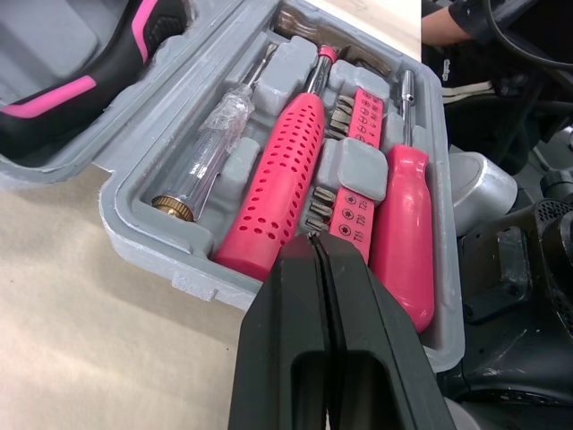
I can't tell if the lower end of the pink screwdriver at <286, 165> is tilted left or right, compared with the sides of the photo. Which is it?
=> left
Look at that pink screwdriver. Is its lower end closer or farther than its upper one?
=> closer
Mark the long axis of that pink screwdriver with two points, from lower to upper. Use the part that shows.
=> <247, 275> and <329, 47>
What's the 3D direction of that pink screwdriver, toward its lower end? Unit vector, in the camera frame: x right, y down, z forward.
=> [-0.23, 0.73, -0.64]
